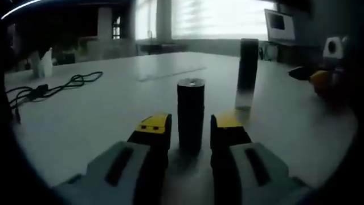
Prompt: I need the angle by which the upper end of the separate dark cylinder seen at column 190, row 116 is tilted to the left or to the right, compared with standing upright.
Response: 0 degrees

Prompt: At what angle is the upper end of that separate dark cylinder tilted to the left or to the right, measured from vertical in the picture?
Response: 1 degree to the right

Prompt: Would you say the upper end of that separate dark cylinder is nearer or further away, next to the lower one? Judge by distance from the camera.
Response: Nearer

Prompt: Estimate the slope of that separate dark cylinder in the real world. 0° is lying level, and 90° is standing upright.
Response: 90 degrees

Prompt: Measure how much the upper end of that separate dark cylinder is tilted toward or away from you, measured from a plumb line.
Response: 0 degrees

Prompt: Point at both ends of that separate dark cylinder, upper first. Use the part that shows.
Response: column 190, row 78 and column 189, row 153

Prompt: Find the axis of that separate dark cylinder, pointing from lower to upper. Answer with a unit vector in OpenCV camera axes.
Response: (-0.02, -0.87, -0.49)

